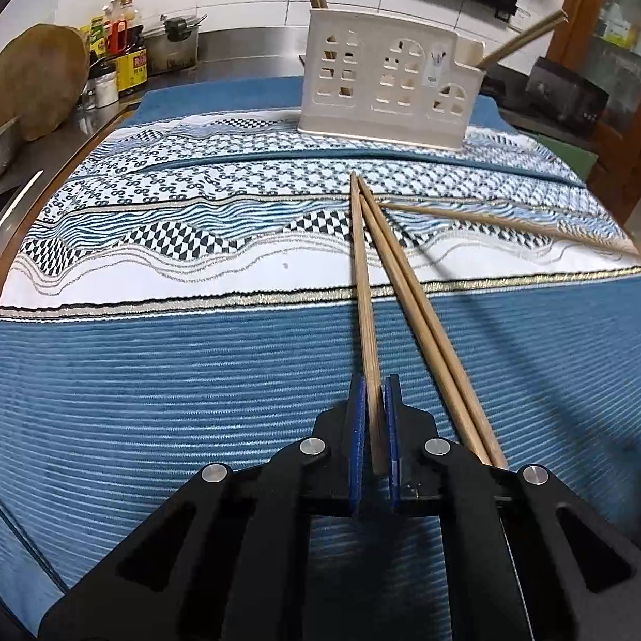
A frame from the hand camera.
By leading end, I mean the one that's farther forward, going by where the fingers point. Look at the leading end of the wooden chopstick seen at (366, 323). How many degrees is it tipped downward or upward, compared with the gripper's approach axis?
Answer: 34° up
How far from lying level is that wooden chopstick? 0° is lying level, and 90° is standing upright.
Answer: 4°
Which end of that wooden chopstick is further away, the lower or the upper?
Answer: upper
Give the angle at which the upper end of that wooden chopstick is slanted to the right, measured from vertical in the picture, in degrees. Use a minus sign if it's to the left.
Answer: -6
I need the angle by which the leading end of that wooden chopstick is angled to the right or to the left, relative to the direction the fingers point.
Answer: 7° left
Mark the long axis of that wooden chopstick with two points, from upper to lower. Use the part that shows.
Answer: (352, 172) and (382, 474)
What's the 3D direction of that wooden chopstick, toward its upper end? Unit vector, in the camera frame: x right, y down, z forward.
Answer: [0.01, -0.78, 0.62]
